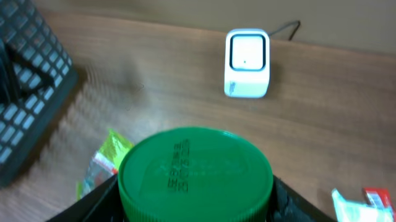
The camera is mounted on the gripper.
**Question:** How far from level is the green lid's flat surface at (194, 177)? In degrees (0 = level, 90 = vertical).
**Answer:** 32 deg

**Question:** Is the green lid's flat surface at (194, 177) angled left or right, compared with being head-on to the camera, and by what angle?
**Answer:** Right by 2 deg

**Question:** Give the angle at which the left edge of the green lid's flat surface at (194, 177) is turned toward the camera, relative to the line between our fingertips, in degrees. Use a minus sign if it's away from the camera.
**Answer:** 2

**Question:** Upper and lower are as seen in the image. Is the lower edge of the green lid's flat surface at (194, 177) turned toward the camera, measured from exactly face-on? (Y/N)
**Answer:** Y

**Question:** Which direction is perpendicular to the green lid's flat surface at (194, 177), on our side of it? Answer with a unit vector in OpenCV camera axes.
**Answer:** (0.03, -0.87, -0.50)

